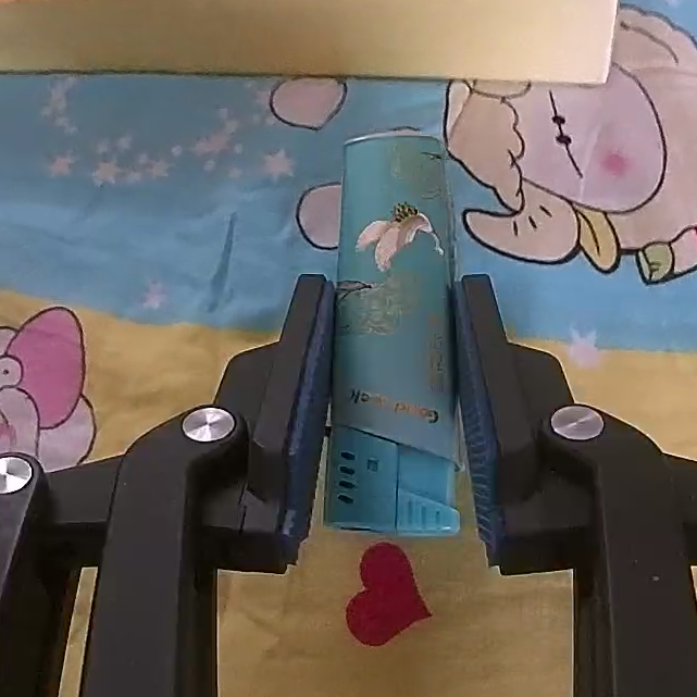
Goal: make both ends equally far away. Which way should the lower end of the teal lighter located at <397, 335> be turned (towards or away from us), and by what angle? Turn it 21 deg away from us
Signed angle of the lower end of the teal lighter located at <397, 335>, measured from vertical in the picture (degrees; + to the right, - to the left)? -1
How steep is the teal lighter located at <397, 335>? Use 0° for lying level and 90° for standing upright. 7 deg
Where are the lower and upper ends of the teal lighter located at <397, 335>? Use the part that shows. <395, 535> and <400, 133>
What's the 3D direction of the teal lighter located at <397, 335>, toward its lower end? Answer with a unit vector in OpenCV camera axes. (-0.04, 0.95, -0.31)
